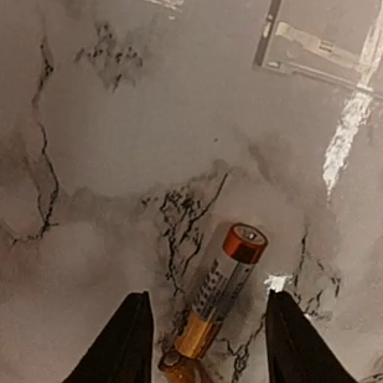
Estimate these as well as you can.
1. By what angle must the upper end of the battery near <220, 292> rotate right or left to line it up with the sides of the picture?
Turn it 26 degrees left.
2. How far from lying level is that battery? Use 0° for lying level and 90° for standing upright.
1 degree.
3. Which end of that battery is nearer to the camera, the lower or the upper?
Upper.
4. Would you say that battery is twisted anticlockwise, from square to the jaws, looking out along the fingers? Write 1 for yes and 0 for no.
0
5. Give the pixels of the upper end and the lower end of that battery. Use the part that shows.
<251, 226> and <187, 357>
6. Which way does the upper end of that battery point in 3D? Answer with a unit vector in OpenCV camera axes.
[0.32, -0.85, -0.42]
